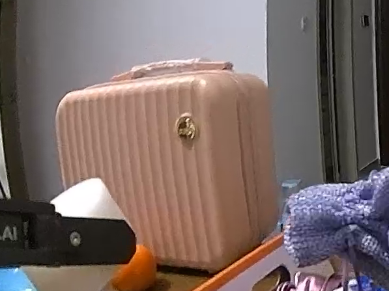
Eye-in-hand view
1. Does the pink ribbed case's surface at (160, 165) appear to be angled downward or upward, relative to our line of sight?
downward
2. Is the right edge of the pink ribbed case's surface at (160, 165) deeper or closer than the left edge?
closer
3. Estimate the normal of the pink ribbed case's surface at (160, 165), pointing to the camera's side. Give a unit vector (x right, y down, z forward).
[-0.56, 0.15, -0.81]
